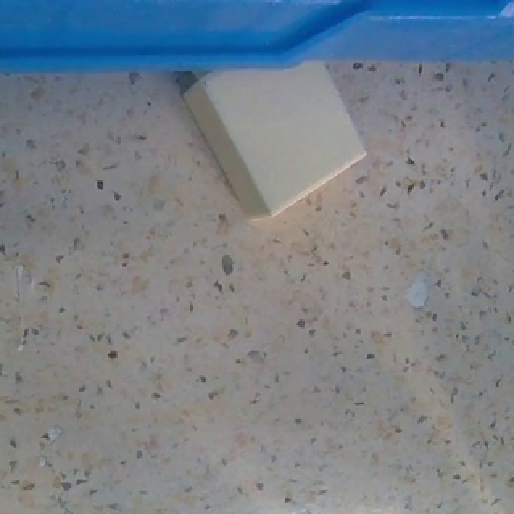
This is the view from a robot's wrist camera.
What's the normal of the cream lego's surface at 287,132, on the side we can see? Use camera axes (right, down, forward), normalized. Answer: x=0.36, y=-0.01, z=-0.93
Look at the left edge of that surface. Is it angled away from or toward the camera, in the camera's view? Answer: toward
